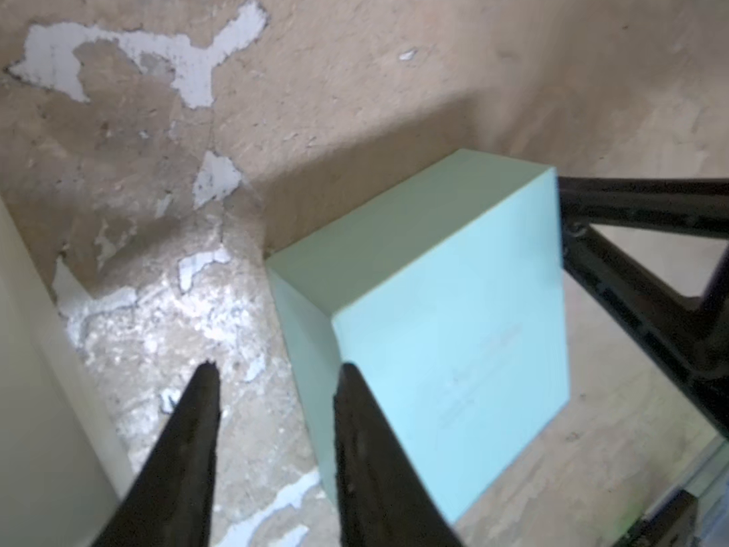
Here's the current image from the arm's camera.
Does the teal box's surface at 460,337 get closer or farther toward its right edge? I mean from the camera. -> Farther
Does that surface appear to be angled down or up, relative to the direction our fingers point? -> Up
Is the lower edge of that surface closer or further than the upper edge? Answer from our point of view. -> Further
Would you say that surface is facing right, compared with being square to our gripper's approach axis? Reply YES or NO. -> YES
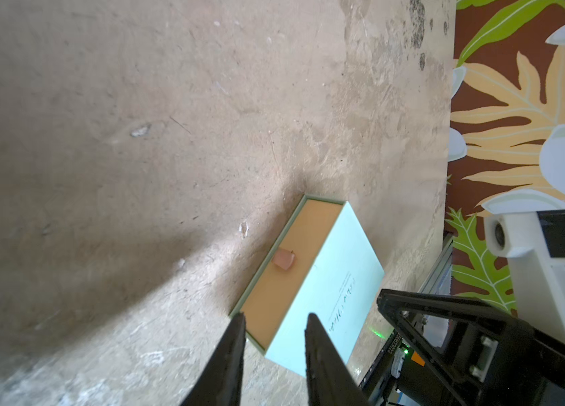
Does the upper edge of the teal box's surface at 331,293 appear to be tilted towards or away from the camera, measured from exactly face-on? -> Towards
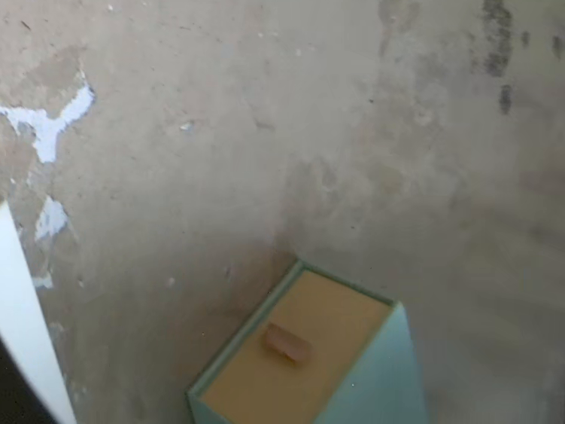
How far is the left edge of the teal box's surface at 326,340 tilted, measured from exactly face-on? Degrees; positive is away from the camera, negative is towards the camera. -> 3
